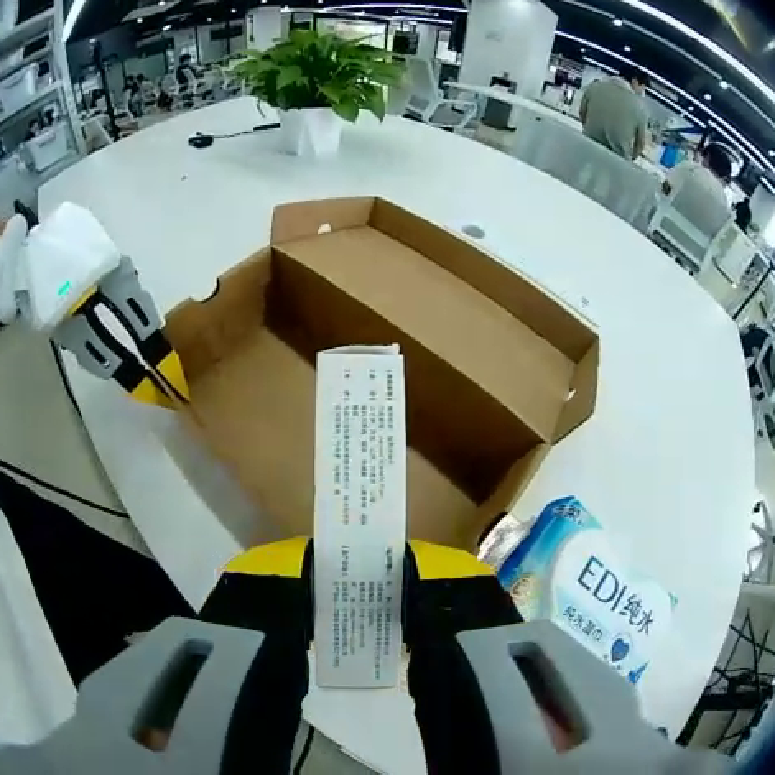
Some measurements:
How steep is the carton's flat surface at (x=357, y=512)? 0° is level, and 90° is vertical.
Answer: 19 degrees
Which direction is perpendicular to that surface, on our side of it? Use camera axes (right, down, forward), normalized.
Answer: (0.11, -0.23, -0.97)
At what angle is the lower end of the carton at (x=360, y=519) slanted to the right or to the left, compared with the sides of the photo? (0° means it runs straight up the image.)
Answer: 0 degrees
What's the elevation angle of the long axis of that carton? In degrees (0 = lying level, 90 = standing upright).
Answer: 19 degrees
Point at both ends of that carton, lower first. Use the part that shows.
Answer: (x=359, y=690) and (x=358, y=344)
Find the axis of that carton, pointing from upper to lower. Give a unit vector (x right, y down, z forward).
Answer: (0.03, 0.97, -0.23)
